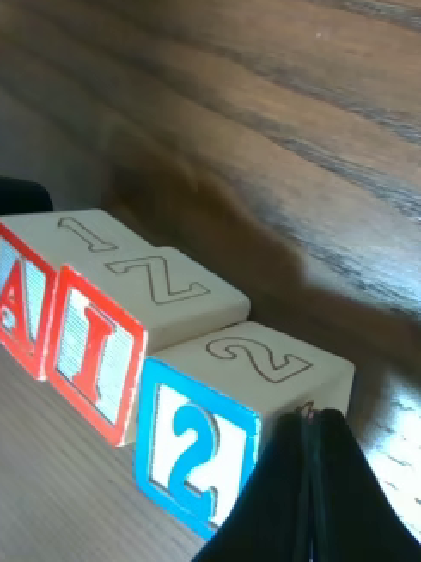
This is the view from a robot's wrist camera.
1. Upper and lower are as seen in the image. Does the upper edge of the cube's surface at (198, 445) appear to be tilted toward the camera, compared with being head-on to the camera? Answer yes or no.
Yes
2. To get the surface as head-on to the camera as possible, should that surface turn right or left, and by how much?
Turn it 47° right
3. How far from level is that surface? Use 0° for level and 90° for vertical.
2°
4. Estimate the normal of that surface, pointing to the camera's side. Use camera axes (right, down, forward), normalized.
(-0.69, 0.12, -0.71)
